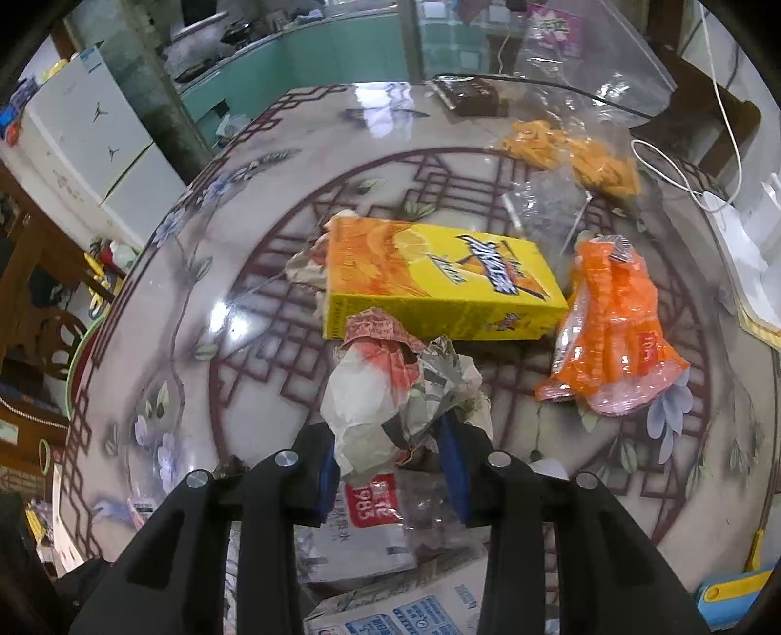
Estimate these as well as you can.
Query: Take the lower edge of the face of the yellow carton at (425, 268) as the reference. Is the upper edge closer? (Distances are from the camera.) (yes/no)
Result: no
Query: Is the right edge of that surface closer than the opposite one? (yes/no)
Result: no
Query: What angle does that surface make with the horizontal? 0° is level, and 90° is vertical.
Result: 20 deg
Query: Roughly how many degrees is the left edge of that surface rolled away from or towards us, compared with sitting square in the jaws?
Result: towards us by 11 deg
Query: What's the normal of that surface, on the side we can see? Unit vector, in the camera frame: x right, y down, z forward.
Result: x=0.19, y=-0.53, z=-0.82
